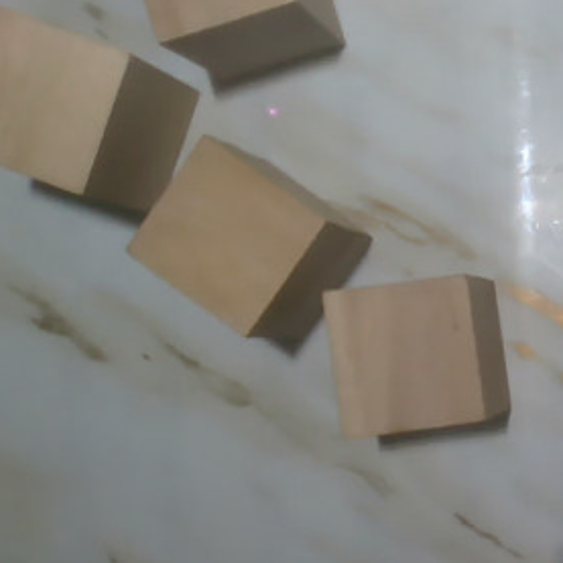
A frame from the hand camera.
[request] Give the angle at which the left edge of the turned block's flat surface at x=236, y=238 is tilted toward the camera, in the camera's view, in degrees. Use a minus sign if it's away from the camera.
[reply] -25
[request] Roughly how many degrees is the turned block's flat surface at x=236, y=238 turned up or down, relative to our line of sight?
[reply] Up by 7 deg.
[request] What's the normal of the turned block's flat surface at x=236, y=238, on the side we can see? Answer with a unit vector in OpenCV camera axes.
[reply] (-0.38, -0.06, -0.92)
